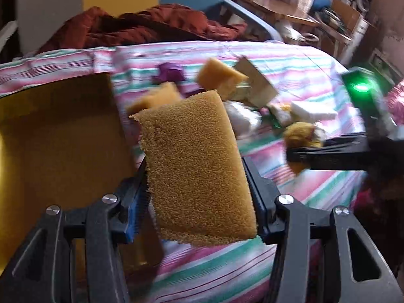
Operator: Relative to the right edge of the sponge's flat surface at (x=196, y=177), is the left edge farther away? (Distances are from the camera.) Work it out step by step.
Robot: Normal (right, down, forward): x=-0.15, y=-0.25, z=-0.96
Result: yes
